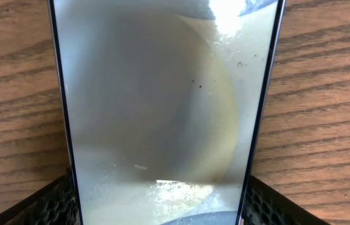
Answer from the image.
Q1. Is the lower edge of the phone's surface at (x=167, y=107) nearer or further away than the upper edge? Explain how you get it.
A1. Normal (right, down, forward): (0.05, 0.32, -0.95)
Result: further away

